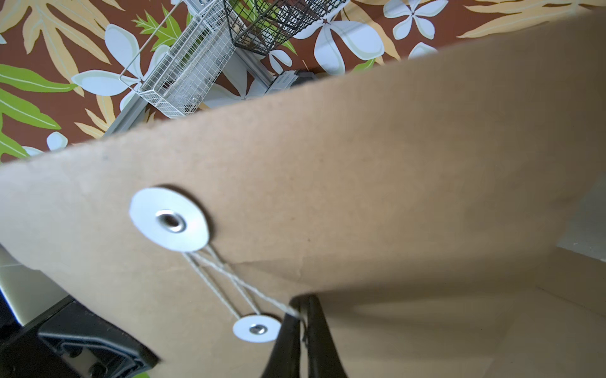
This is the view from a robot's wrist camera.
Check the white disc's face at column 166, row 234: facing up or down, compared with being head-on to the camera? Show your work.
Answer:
Normal (right, down, forward): x=-0.09, y=0.53, z=-0.84
Result: down
